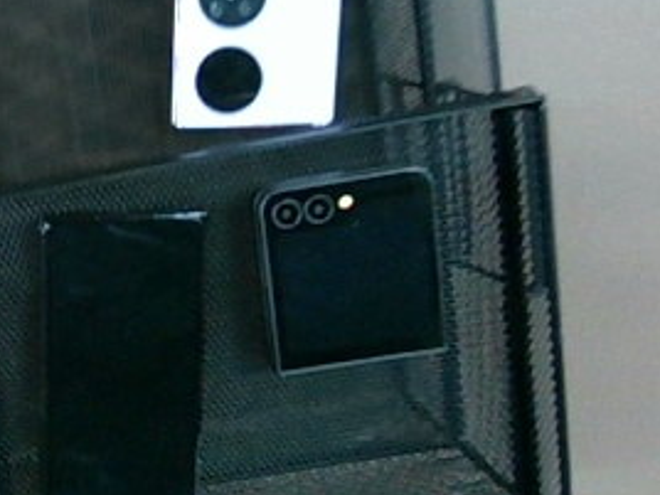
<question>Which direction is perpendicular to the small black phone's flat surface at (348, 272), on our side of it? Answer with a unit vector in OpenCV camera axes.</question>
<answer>[0.32, 0.25, -0.92]</answer>
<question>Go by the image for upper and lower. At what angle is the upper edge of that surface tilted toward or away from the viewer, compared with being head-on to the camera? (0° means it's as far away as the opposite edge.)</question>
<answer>17 degrees toward</answer>
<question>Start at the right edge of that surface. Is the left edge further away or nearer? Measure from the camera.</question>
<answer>nearer</answer>
